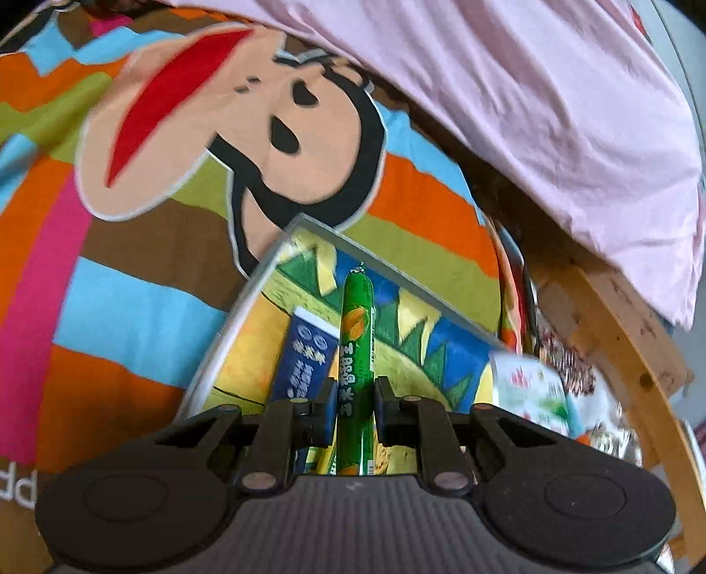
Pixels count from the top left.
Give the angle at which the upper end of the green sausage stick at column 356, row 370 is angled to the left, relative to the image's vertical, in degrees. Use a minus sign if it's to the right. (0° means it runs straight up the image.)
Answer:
0
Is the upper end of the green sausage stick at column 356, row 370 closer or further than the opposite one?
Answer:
Further
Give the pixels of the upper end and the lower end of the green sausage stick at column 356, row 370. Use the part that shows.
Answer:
column 357, row 265 and column 356, row 475
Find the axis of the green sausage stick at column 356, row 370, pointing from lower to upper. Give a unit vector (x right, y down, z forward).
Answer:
[0.01, -0.84, 0.55]
